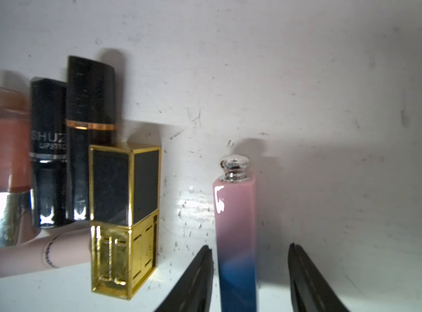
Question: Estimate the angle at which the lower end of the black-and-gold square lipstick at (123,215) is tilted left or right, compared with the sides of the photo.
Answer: 2 degrees left

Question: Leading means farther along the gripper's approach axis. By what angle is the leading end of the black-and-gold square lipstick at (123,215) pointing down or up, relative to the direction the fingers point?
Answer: 72 degrees up

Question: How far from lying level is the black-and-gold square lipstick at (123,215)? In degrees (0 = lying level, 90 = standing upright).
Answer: 0 degrees

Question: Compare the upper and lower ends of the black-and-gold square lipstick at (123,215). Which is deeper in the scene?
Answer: lower

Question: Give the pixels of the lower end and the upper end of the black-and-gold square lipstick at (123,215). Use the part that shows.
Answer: (121,302) and (125,143)

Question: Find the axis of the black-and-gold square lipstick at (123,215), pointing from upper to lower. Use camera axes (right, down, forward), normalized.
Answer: [-0.10, 0.98, 0.17]

